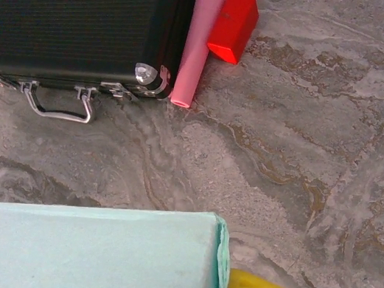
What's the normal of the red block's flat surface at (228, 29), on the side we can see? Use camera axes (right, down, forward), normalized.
[-0.35, -0.25, -0.90]
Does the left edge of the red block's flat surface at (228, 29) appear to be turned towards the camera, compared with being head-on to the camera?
No.
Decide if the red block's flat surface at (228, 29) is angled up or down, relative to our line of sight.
Up.
